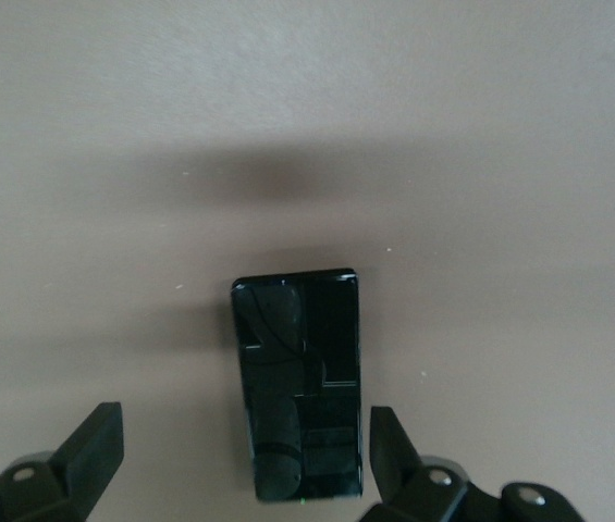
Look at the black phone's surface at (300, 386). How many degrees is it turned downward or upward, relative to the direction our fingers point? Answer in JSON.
{"direction": "down", "degrees": 11}
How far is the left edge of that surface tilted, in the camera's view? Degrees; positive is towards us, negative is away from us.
4
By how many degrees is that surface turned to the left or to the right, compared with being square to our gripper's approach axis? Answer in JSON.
{"direction": "none", "degrees": 0}
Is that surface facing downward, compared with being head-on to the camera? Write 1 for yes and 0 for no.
1
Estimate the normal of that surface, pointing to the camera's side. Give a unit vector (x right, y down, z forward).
x=0.08, y=0.29, z=-0.95
